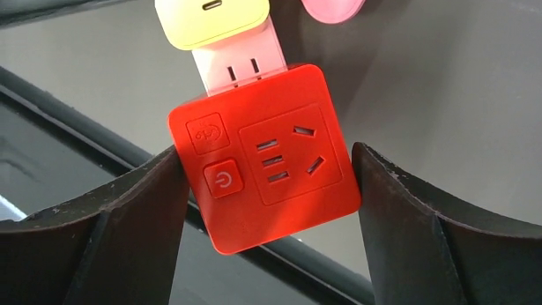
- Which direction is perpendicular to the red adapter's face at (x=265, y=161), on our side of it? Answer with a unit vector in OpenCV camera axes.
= (-0.01, 0.21, -0.98)
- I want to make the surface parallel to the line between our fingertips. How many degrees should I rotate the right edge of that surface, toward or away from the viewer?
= 0°.
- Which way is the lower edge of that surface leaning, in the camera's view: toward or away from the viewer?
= Away.
